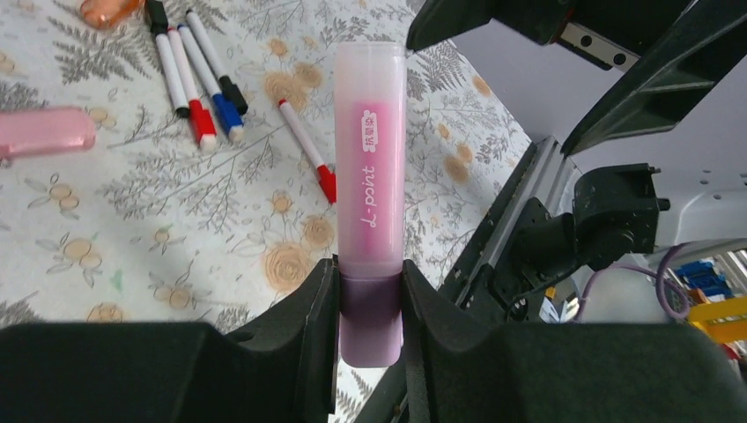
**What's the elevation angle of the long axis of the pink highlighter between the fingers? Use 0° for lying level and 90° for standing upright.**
35°

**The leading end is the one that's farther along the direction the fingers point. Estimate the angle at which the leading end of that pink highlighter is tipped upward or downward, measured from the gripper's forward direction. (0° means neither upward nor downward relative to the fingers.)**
up by 54°

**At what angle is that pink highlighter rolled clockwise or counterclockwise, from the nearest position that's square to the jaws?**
0°

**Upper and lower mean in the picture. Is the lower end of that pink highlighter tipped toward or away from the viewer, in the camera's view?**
away

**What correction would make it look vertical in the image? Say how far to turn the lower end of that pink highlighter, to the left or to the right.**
0°

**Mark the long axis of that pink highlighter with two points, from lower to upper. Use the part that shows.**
(370,367) and (368,42)

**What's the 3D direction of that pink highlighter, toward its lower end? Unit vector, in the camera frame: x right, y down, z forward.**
[0.00, 0.97, 0.23]

